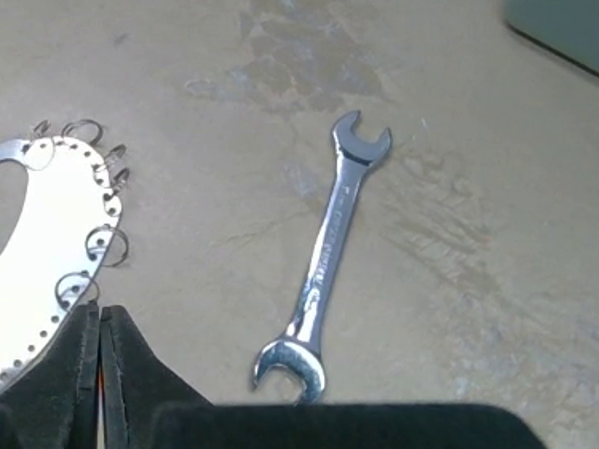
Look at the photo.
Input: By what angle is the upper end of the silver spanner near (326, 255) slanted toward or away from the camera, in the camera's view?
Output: Away from the camera by 24°.
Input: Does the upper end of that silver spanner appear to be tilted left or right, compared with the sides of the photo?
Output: Right.
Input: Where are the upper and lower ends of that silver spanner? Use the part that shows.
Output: (369, 114) and (282, 397)
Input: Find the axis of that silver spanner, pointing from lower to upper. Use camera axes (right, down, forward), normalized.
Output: x=0.28, y=-0.86, z=0.42
